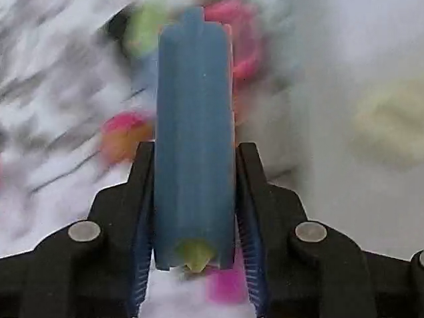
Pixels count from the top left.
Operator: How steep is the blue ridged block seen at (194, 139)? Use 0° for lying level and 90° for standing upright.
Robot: 3°
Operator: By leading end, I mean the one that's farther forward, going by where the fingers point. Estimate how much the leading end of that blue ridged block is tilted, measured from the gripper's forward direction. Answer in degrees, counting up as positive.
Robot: 49
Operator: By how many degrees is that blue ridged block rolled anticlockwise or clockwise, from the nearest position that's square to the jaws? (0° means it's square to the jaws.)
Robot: Clockwise by 2°
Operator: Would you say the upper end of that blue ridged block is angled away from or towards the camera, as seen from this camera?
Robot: Away
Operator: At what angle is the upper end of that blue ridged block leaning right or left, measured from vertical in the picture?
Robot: Right by 1°
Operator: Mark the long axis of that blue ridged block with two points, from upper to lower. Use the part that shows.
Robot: (197, 8) and (192, 269)
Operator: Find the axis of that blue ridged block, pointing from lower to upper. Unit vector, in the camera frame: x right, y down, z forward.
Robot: x=0.01, y=-0.98, z=0.18
